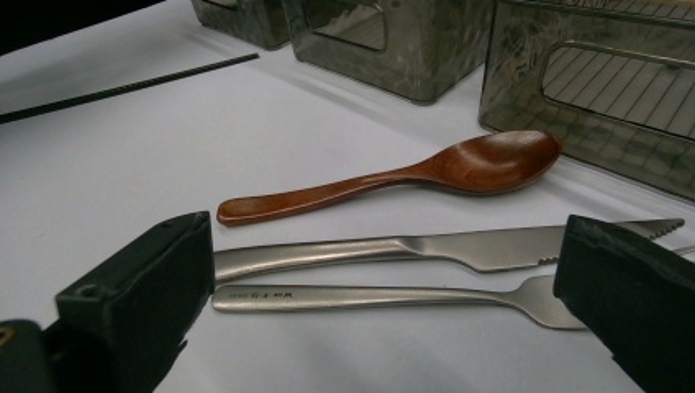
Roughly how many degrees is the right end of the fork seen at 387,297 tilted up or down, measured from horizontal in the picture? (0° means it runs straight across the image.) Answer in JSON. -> {"direction": "none", "degrees": 0}
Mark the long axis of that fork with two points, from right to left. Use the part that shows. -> 581,297 and 213,297
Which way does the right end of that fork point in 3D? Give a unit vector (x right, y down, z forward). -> (0.99, -0.04, -0.15)
